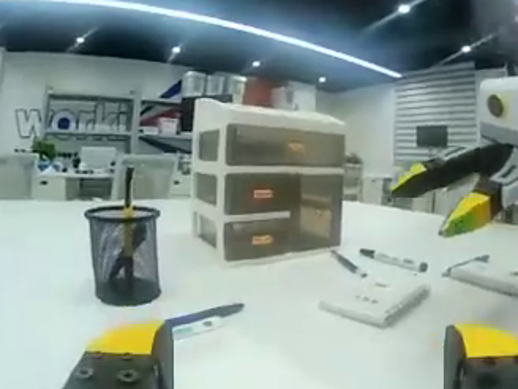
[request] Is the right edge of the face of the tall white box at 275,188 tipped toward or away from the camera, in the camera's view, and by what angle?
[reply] 32° away
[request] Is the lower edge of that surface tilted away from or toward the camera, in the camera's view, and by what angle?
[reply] 6° away
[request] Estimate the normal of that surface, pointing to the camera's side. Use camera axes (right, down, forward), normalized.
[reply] (0.48, 0.11, -0.87)
